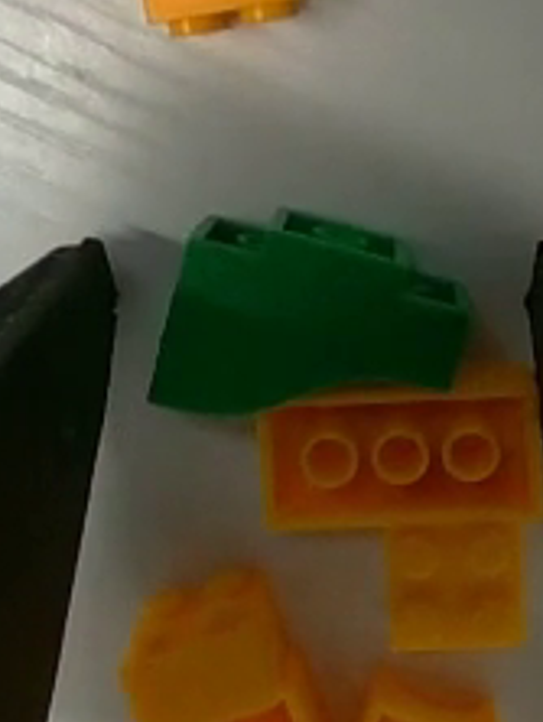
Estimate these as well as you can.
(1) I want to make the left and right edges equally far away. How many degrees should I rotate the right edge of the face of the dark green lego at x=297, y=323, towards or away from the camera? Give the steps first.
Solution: Normal (right, down, forward): (-0.09, 0.25, -0.96)
Result: Turn it 4° away from the camera
